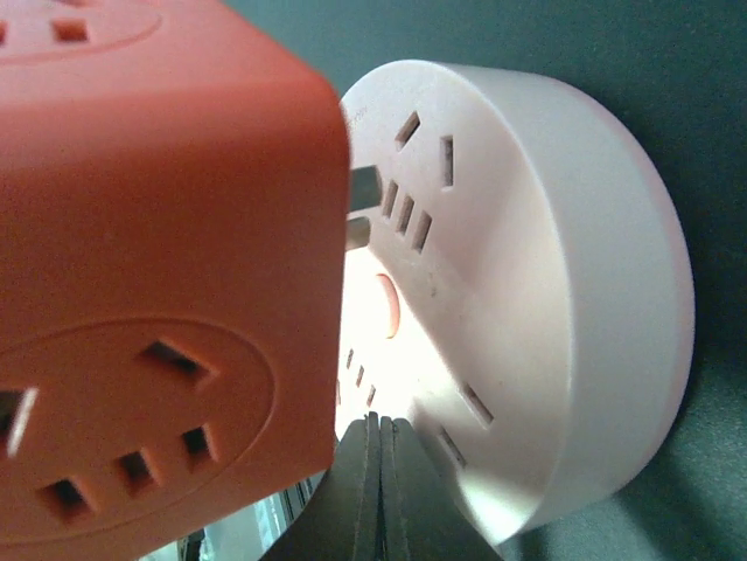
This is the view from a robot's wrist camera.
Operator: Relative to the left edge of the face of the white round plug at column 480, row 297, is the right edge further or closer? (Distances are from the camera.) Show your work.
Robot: Normal (right, down, forward): [-0.87, 0.08, -0.48]
Result: Closer
